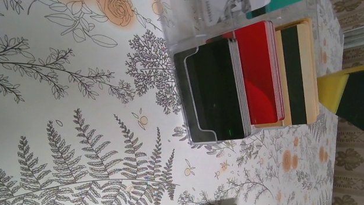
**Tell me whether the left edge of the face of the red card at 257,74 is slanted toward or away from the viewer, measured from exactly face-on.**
Away

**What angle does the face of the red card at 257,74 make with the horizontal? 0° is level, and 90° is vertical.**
74 degrees

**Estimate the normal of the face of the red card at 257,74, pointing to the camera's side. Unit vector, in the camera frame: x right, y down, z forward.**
x=-0.45, y=0.20, z=-0.87

